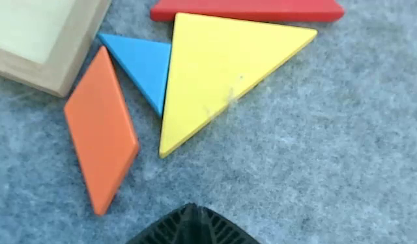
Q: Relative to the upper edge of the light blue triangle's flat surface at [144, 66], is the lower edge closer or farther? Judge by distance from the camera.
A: Closer
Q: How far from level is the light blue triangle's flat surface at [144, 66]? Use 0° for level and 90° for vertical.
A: 3 degrees
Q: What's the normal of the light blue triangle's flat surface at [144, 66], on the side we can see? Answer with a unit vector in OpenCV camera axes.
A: x=0.08, y=-0.29, z=-0.95
